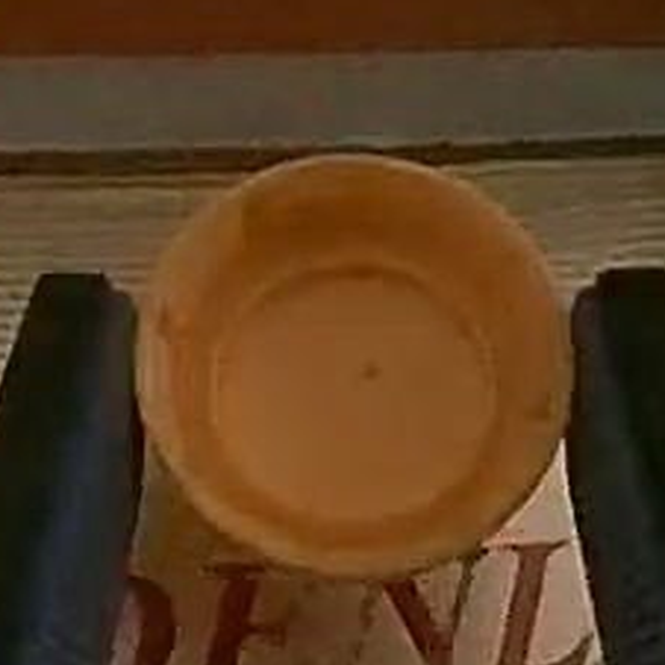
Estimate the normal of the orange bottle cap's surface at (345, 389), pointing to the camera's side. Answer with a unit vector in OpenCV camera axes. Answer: (0.04, -0.33, -0.94)
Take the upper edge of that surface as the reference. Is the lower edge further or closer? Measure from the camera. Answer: closer
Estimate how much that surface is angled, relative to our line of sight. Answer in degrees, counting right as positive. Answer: 3
